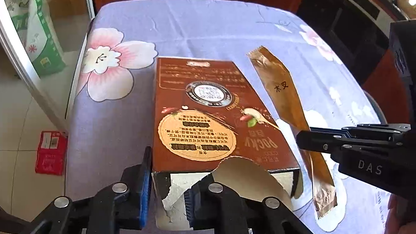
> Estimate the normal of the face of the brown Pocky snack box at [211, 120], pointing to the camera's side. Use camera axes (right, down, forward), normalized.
[0.20, -0.75, -0.63]
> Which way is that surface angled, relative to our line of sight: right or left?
Right.
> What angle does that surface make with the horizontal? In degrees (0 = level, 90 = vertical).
15 degrees.
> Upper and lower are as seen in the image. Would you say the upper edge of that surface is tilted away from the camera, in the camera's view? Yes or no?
Yes.
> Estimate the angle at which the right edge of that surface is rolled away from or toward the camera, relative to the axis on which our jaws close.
3 degrees away from the camera.
